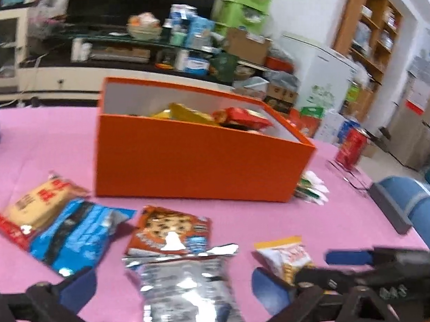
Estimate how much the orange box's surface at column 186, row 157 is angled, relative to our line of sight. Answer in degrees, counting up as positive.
-33
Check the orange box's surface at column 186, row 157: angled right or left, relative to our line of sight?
Right.
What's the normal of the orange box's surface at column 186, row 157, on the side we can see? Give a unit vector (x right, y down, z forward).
x=0.31, y=0.55, z=-0.78
